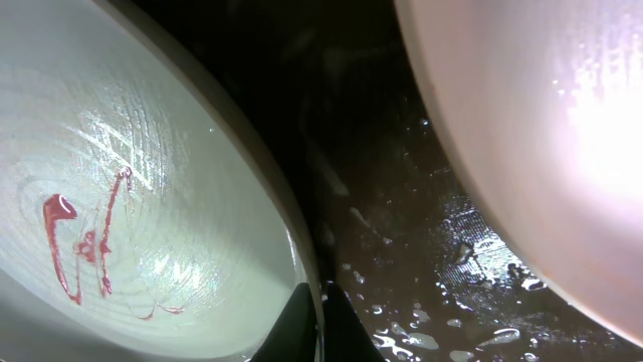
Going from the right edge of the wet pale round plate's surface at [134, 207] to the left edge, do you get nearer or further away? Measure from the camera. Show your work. Normal (right, down, forward): (-0.23, 0.48, -0.85)
Result: further away
